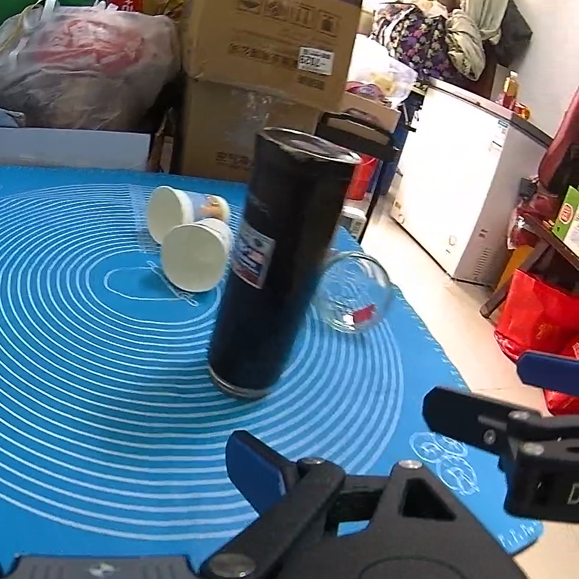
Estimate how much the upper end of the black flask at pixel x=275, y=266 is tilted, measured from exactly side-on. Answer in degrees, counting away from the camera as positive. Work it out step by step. Ends: upper x=306, y=133; lower x=235, y=396
Axis, lower to upper (right, down, forward): x=0.27, y=-0.84, z=-0.47
Result: -28
